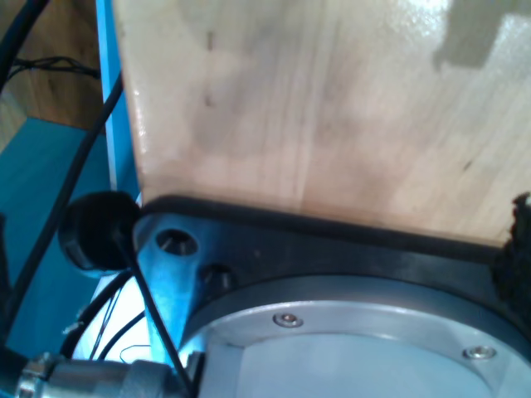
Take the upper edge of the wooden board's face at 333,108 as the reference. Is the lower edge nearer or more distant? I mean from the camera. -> more distant
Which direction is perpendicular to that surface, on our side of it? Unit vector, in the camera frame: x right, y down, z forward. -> x=-0.14, y=0.70, z=-0.70
